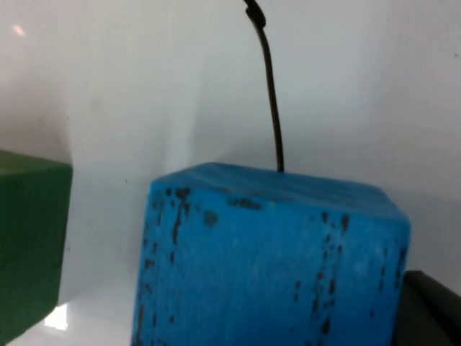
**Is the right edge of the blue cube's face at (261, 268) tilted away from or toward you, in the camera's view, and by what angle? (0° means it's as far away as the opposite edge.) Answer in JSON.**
{"direction": "toward", "degrees": 4}

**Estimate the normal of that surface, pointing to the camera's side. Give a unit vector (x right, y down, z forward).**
(-0.13, 0.06, -0.99)

